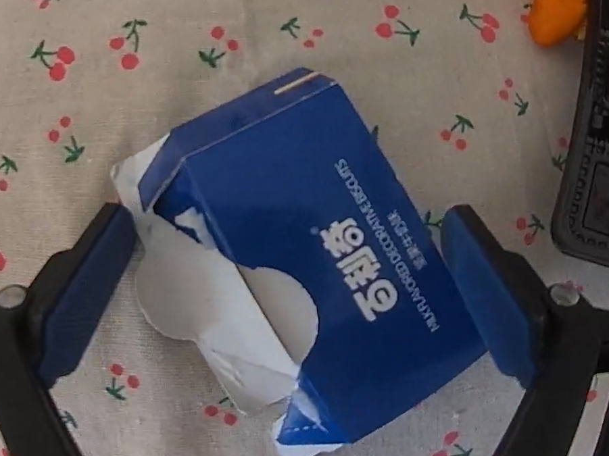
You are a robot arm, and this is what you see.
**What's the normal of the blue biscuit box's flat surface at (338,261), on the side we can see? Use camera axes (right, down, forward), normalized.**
(0.19, -0.04, -0.98)

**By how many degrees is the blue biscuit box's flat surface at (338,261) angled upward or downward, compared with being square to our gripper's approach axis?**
35 degrees up

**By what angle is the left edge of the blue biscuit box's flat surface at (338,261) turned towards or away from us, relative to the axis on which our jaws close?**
8 degrees towards

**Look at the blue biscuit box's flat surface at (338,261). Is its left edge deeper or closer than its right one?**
closer

